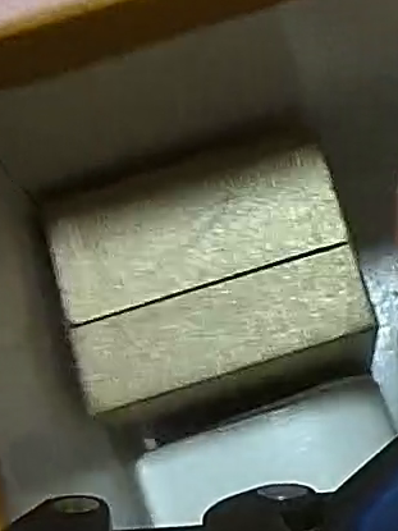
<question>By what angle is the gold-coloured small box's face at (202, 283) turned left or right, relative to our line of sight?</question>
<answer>7° left</answer>
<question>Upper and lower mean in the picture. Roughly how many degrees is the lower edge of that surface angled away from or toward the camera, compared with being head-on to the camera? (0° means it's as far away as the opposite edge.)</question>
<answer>12° toward the camera</answer>
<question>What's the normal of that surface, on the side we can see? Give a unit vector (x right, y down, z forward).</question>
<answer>(-0.13, -0.22, -0.97)</answer>
